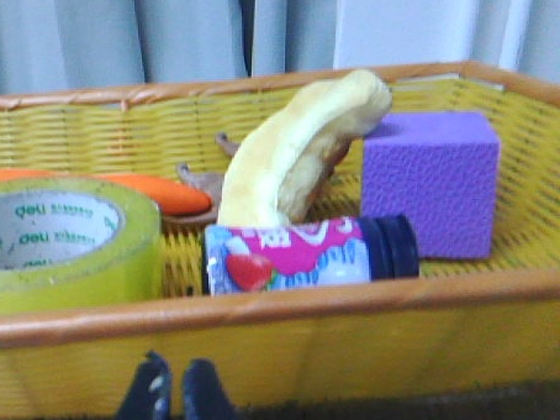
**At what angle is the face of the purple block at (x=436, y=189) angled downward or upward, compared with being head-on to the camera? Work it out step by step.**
Normal (right, down, forward): (-0.15, 0.37, -0.92)
Result: Downward by 20°.

